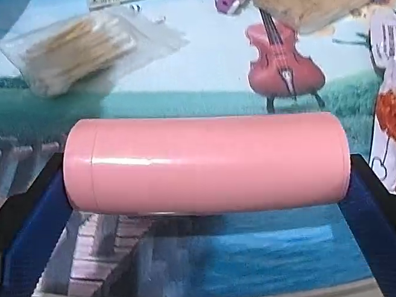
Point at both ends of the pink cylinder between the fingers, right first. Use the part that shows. x=349, y=156 and x=63, y=166
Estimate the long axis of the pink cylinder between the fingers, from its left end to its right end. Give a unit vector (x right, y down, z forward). [1.00, -0.03, -0.02]
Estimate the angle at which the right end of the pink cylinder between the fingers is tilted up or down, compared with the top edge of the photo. 2 deg up
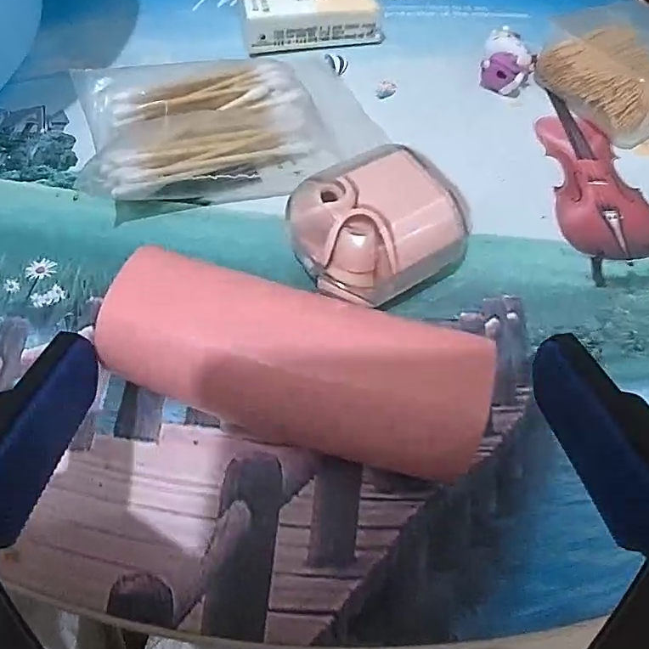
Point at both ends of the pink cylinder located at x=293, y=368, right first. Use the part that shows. x=486, y=423 and x=105, y=294
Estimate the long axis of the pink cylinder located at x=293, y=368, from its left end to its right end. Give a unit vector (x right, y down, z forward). [0.95, 0.30, -0.12]
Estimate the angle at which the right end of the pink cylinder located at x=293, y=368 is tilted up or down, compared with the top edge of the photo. 19 deg down
